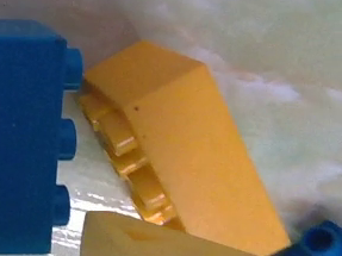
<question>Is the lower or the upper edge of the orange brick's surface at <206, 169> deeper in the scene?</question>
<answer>lower</answer>
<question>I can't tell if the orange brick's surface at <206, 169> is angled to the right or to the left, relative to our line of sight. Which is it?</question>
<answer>right</answer>
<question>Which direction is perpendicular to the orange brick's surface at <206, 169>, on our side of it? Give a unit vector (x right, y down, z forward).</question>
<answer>[0.38, 0.34, -0.86]</answer>
